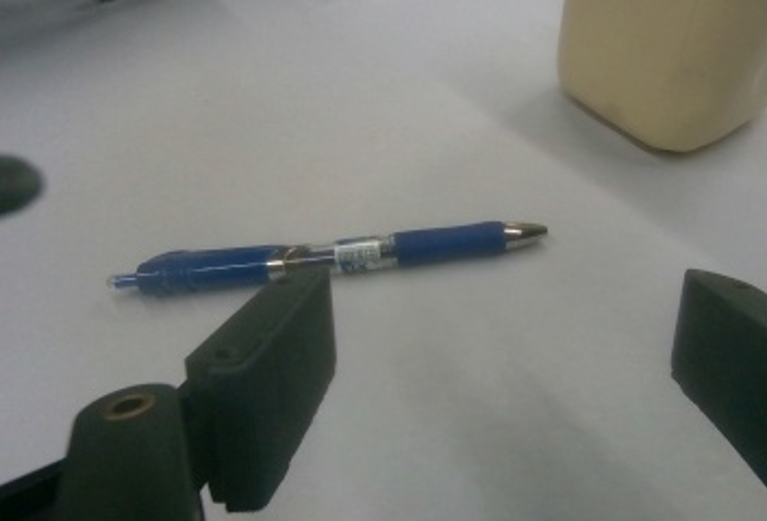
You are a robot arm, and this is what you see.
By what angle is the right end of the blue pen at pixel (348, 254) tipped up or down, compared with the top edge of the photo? 6 degrees up
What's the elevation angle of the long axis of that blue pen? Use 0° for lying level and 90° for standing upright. 1 degree
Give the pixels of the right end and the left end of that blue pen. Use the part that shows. (546, 233) and (109, 279)
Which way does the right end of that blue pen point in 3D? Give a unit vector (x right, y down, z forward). [0.99, -0.11, -0.07]
